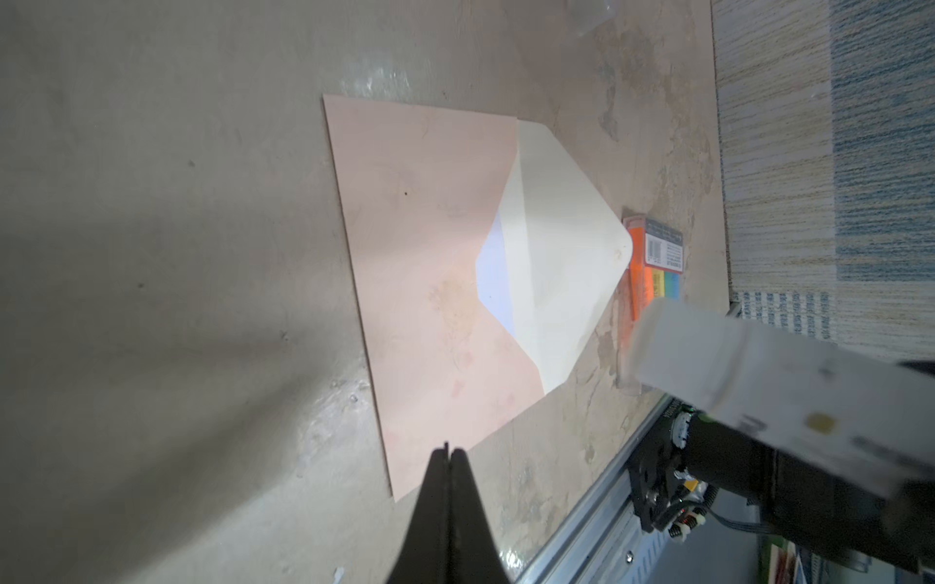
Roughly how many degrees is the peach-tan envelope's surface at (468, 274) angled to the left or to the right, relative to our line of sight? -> Right by 41 degrees
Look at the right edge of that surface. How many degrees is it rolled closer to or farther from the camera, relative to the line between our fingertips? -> Farther by 37 degrees
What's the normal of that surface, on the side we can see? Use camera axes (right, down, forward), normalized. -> (0.65, 0.02, -0.76)
